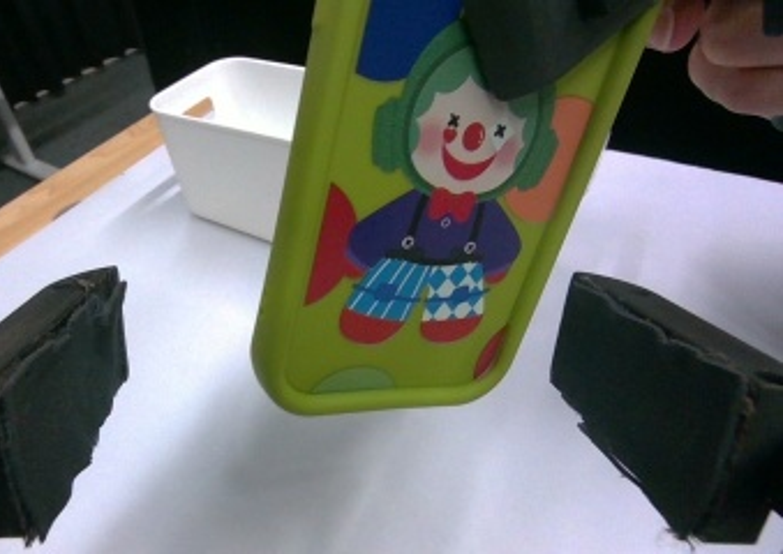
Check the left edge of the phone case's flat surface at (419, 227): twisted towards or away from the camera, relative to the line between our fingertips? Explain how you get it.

Normal (right, down, forward): [0.48, 0.42, -0.77]
Line between the fingertips: [0.98, 0.01, 0.19]
Result: Towards the camera

